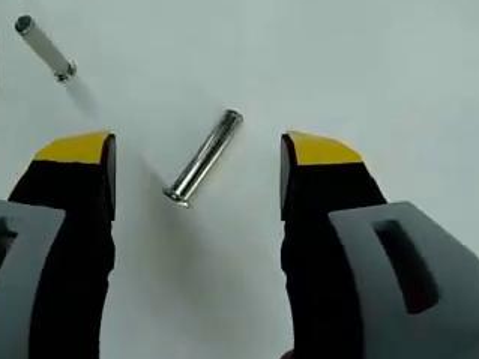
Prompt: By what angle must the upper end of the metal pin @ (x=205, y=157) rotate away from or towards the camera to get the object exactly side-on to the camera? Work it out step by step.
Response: Ends: upper (x=236, y=112); lower (x=172, y=201)
Axis, lower to upper (right, down, forward): x=0.53, y=-0.84, z=0.08
Result: Turn it 5° towards the camera.

